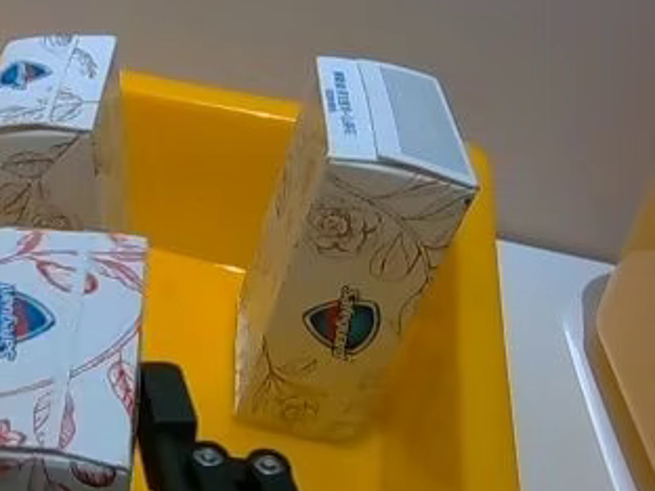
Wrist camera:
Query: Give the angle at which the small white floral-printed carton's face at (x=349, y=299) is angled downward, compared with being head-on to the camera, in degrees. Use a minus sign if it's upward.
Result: 39
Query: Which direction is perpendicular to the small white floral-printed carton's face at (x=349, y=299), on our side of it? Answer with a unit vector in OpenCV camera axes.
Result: [-0.03, 0.58, -0.81]
